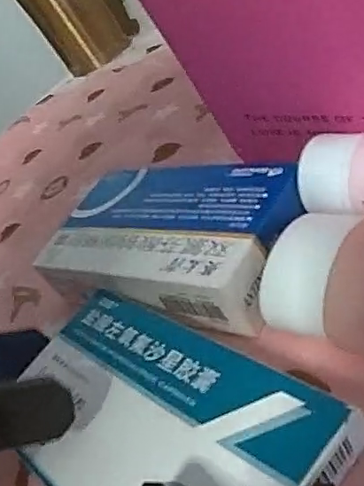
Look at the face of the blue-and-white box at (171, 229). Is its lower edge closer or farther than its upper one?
Closer.

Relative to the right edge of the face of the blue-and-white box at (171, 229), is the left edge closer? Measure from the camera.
No.

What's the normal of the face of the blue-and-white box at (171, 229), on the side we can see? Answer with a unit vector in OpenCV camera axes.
[-0.48, -0.68, -0.55]

